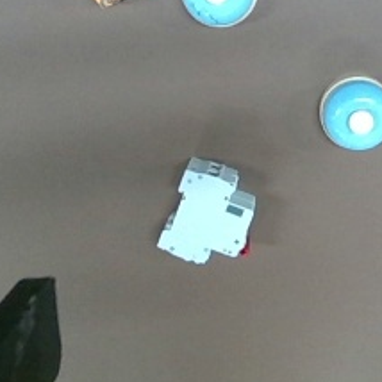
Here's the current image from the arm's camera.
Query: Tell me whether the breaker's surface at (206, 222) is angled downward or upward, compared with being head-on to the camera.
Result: down
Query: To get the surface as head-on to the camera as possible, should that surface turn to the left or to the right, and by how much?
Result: turn it right by 8°
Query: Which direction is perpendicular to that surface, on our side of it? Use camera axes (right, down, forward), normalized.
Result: [-0.15, 0.30, -0.94]
